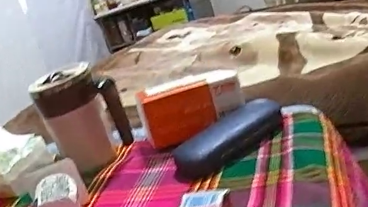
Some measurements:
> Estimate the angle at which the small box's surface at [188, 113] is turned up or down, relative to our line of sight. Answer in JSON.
{"direction": "down", "degrees": 6}
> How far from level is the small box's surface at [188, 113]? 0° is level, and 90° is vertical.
81 degrees
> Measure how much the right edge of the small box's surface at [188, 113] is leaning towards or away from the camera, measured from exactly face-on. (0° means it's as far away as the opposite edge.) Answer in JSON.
{"direction": "away", "degrees": 13}
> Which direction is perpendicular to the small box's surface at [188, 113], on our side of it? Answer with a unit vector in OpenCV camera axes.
x=0.21, y=0.08, z=-0.98
